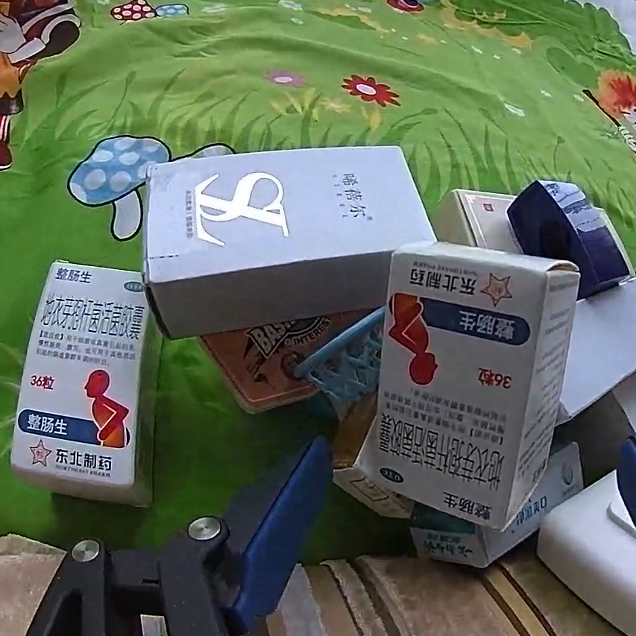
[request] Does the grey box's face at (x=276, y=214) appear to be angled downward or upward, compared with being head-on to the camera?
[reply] upward
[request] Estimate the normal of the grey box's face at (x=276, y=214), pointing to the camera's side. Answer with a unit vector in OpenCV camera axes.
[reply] [0.12, -0.42, -0.90]
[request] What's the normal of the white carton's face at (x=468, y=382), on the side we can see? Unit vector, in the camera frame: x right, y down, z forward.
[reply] [-0.67, 0.11, -0.73]
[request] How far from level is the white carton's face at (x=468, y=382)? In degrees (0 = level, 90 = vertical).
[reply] 63°
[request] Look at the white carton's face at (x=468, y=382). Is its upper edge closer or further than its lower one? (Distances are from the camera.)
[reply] closer
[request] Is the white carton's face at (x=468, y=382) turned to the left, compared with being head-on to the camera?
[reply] yep
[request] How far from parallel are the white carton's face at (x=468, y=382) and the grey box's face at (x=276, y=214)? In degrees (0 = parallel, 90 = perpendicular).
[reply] 58°
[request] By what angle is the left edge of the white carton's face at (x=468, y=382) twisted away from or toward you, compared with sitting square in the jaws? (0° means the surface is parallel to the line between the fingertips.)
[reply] 24° away from me
